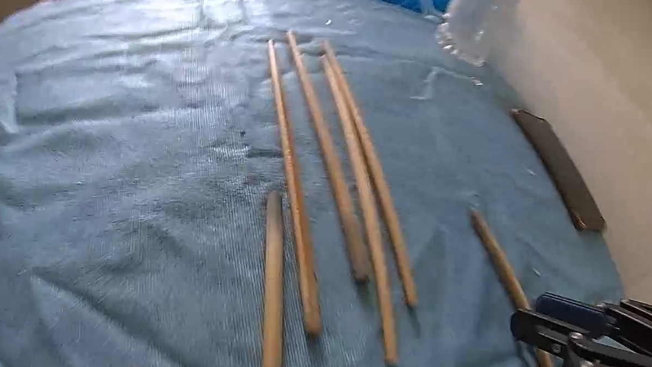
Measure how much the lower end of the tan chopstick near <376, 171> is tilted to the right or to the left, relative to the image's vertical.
right by 18 degrees
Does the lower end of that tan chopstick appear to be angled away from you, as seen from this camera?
no
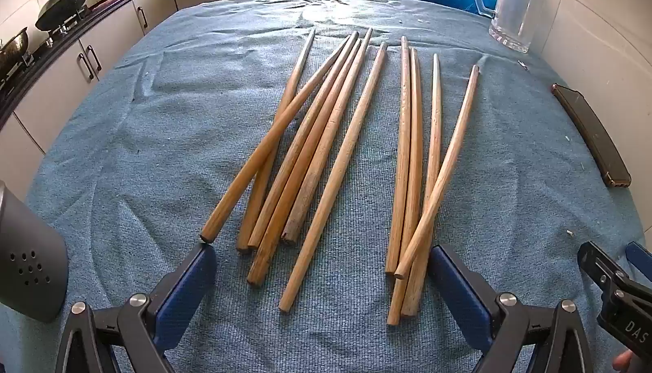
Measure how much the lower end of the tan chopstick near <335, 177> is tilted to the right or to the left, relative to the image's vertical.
left by 21 degrees
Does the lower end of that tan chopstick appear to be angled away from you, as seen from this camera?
no
